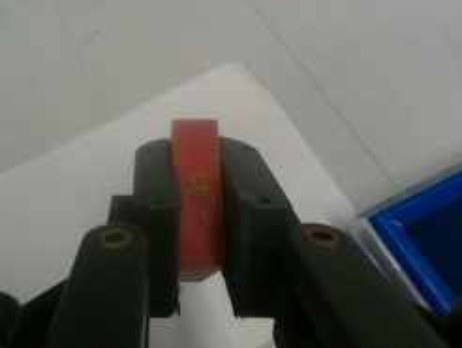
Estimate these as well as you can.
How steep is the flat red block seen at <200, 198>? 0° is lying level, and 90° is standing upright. 2 degrees
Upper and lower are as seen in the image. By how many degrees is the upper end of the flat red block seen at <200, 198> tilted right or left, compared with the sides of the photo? Left by 3 degrees
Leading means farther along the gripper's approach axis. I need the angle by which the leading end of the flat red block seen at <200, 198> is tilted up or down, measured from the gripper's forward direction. Up by 44 degrees
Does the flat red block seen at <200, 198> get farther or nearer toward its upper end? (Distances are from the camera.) Farther
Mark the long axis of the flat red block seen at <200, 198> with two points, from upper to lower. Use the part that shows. <196, 118> and <204, 281>
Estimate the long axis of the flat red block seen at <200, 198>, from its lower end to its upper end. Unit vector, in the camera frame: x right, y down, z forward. (-0.08, -0.91, 0.42)
